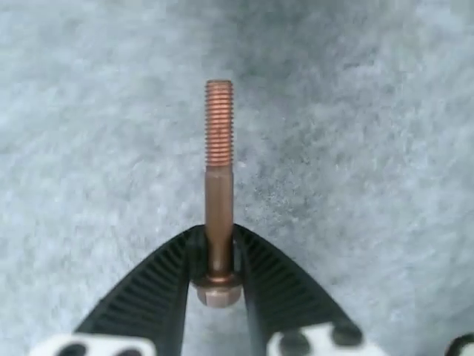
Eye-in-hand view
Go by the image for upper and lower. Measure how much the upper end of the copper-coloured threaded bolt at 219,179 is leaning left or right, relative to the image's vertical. 0 deg.
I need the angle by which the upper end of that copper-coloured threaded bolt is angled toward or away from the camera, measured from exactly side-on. Toward the camera by 3 deg.
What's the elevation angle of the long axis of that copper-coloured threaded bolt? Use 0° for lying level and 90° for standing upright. 16 deg.
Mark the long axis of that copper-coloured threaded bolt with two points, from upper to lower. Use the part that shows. 219,80 and 219,277
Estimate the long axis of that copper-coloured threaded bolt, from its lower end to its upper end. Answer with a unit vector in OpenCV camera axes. (0.01, -1.00, -0.04)
